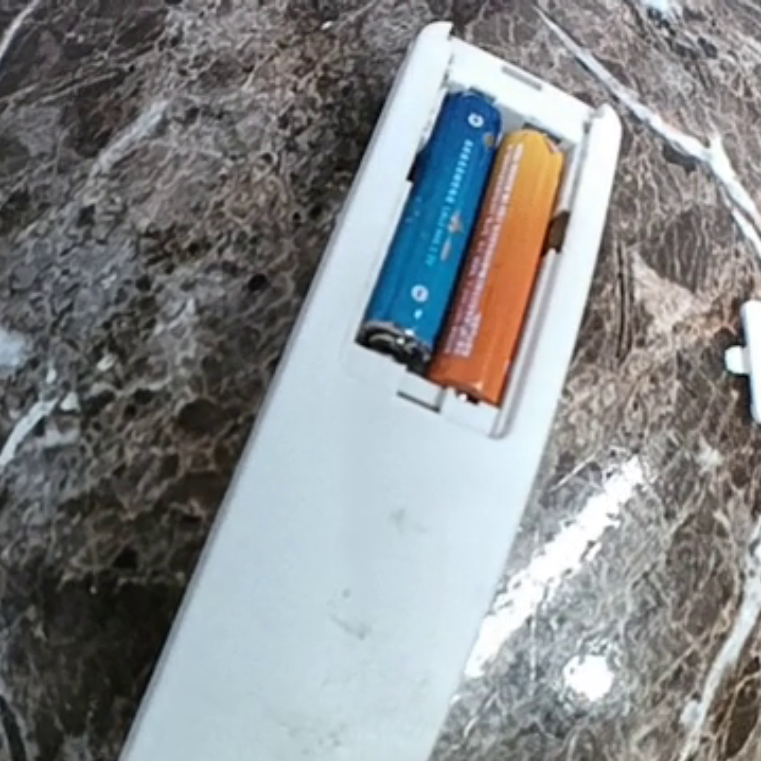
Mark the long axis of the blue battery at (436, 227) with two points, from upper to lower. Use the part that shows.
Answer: (479, 94) and (390, 360)
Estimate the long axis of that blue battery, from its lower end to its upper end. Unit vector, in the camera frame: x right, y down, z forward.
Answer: (0.33, -0.89, 0.31)
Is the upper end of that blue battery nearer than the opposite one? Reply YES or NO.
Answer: NO
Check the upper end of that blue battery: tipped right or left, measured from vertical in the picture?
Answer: Right
